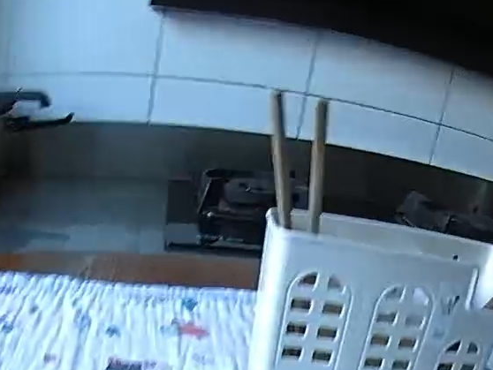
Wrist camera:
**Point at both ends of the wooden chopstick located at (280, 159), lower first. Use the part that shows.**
(285, 229) and (274, 90)

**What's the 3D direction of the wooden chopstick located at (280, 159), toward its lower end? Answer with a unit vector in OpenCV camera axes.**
x=0.11, y=0.86, z=0.49

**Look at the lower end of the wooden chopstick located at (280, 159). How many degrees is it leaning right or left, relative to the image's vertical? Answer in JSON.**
{"direction": "right", "degrees": 4}

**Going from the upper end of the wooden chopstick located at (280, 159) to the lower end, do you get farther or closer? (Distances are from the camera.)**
Farther.

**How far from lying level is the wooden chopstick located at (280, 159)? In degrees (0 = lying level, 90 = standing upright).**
67 deg.

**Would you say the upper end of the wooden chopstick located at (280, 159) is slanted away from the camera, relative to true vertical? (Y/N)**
N

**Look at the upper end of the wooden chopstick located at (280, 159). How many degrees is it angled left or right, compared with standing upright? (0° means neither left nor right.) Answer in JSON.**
{"direction": "left", "degrees": 13}

